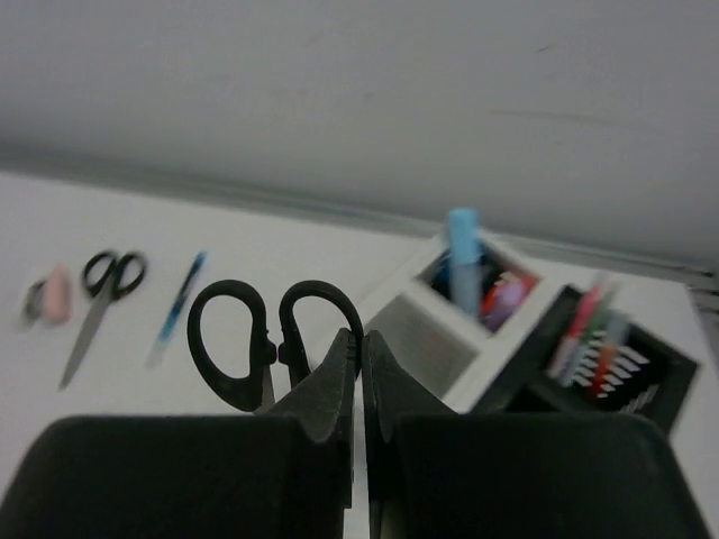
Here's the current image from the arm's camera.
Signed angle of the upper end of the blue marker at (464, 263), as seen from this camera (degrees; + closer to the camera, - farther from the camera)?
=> 3
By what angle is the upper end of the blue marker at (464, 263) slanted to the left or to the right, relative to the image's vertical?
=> 3° to the left
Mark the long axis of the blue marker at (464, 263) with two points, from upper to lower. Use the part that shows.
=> (461, 207) and (467, 318)
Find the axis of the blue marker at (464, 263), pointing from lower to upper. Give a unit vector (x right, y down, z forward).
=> (-0.07, -1.00, -0.05)
